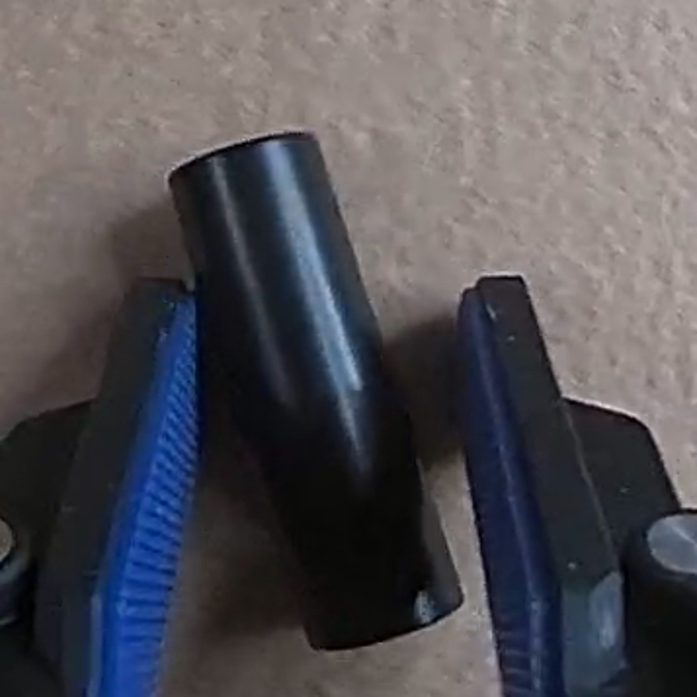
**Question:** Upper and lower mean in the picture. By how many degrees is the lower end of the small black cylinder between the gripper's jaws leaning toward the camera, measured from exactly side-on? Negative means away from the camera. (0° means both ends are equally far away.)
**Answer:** -5

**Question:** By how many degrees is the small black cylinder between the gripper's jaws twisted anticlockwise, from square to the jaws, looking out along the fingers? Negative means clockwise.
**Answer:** 21

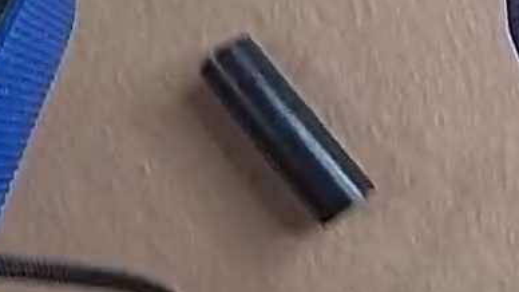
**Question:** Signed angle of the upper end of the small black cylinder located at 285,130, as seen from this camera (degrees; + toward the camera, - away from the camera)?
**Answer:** -6

